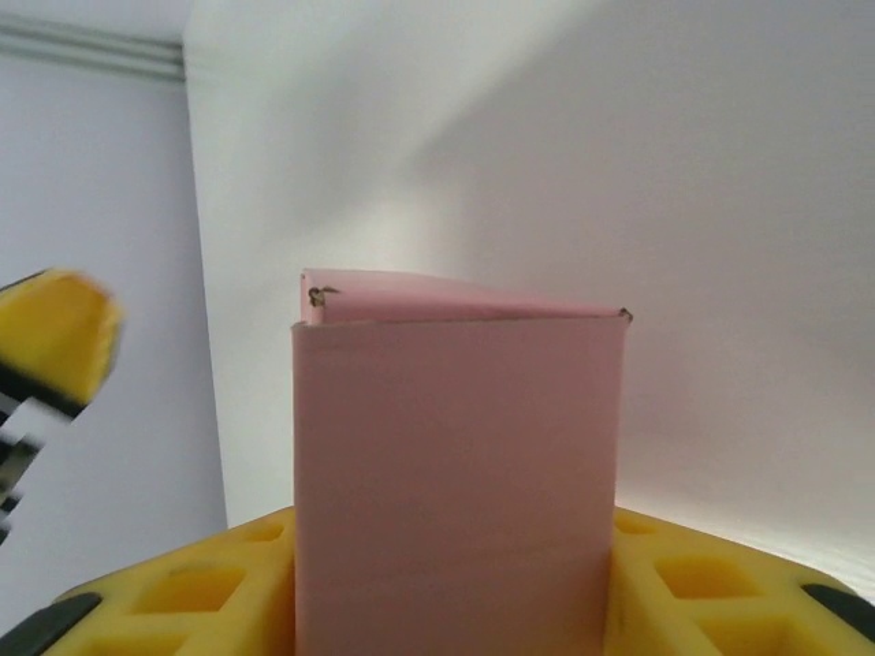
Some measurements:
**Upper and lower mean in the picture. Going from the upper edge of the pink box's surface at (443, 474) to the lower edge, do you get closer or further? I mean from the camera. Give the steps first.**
Normal (right, down, forward): x=0.21, y=0.15, z=-0.97
Result: Further

